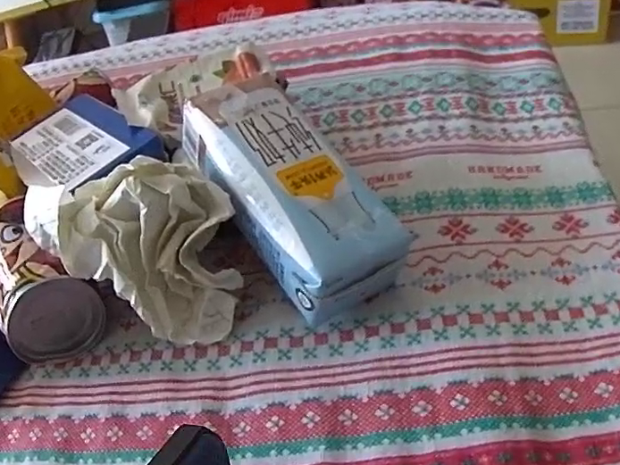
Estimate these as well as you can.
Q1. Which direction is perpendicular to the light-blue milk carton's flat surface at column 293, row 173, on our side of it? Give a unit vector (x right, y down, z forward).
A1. x=0.08, y=-0.64, z=-0.77

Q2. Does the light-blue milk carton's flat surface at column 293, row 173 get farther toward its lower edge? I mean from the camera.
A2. No

